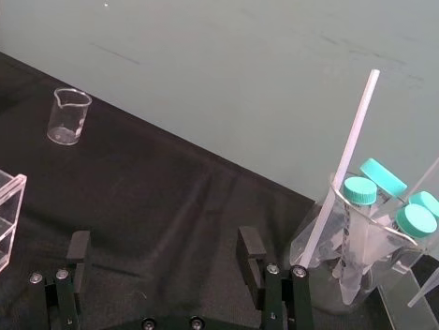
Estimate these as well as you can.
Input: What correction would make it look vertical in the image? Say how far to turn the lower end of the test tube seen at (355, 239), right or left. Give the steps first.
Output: Ends: lower (346, 304); upper (363, 177)
Result: Turn it 8 degrees right.
